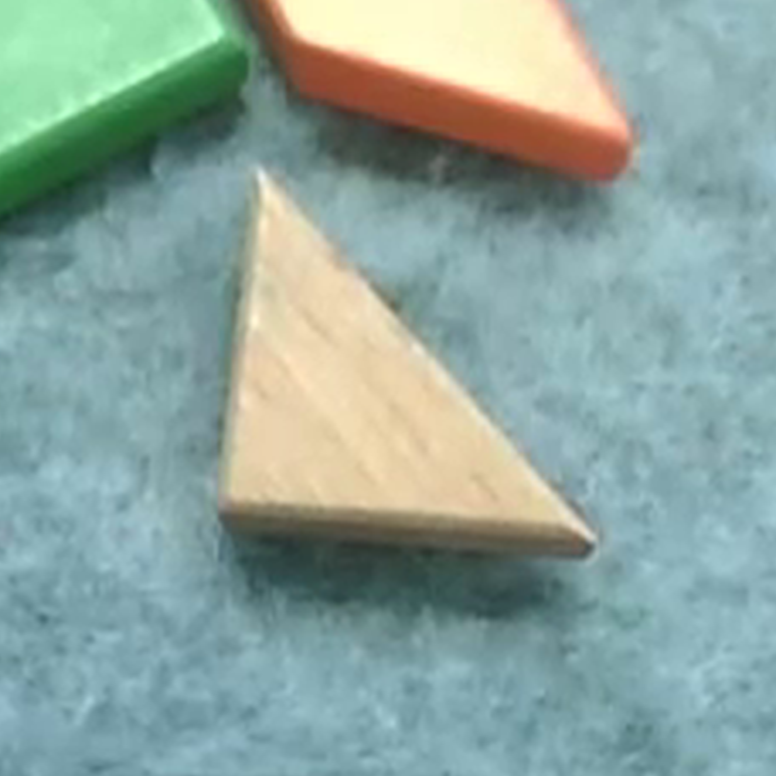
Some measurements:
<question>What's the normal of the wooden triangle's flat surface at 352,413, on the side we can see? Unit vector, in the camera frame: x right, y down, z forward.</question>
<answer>(0.07, -0.38, -0.92)</answer>
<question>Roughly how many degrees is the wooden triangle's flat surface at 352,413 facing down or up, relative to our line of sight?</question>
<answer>21° up</answer>
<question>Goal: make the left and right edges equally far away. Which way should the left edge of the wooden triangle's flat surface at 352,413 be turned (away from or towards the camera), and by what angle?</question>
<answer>turn it 3° away from the camera</answer>
